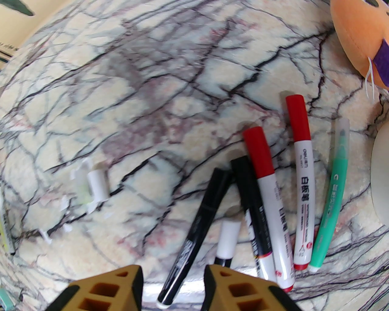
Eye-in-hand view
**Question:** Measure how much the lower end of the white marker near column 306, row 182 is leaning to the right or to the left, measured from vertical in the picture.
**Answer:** 2° right

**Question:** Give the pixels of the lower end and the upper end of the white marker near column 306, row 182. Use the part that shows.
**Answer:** column 300, row 270 and column 294, row 94

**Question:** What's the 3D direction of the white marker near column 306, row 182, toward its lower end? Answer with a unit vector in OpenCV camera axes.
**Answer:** (0.05, 0.99, -0.12)

